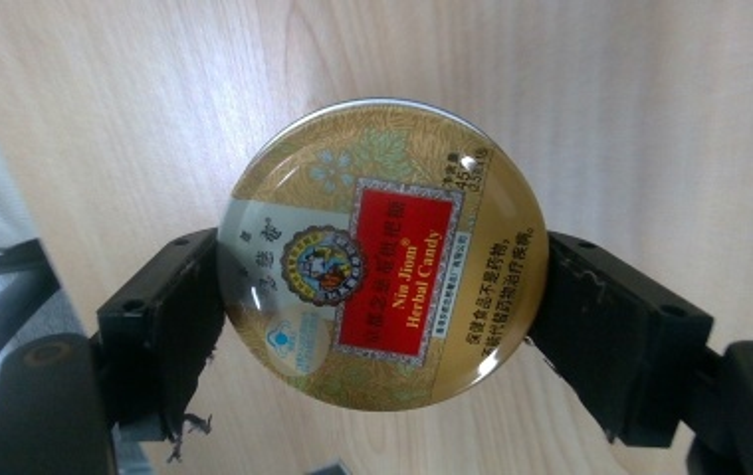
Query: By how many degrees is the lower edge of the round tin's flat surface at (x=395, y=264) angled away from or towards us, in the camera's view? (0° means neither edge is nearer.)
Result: 18 degrees away.
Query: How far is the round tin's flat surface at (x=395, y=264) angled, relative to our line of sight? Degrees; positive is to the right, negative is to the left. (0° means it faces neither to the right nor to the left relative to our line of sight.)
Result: 4
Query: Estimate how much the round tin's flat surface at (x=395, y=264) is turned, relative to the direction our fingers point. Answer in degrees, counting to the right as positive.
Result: -4
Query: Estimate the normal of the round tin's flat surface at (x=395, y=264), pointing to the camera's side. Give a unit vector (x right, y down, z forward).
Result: x=0.03, y=0.26, z=-0.97
